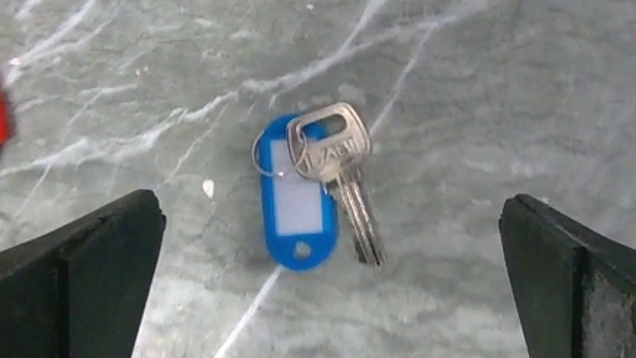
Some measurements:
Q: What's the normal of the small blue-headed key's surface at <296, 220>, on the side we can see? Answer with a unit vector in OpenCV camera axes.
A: x=-0.05, y=0.05, z=-1.00
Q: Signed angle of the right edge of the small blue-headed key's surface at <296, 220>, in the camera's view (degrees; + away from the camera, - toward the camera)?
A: -5
